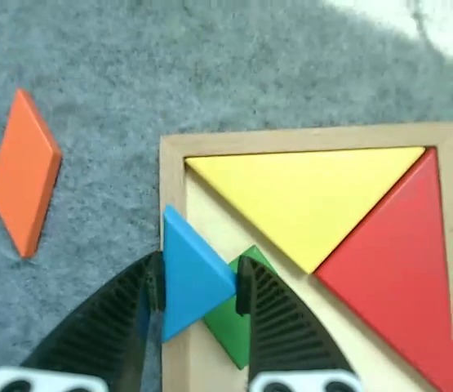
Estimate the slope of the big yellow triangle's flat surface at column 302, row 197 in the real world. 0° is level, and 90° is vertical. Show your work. Normal (right, down, forward): (-0.02, -0.12, -0.99)
Up: (-0.03, -0.10, -1.00)
Result: 2°
